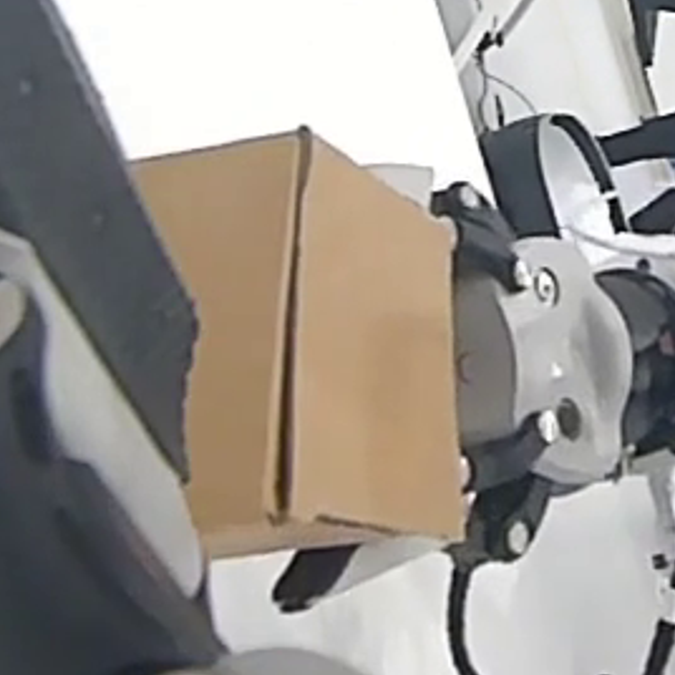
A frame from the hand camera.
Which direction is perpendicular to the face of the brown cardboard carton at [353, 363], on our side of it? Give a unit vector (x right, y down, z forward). (0.89, -0.09, -0.45)
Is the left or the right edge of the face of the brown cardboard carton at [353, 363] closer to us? left
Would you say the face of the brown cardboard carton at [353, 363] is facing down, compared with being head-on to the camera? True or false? false
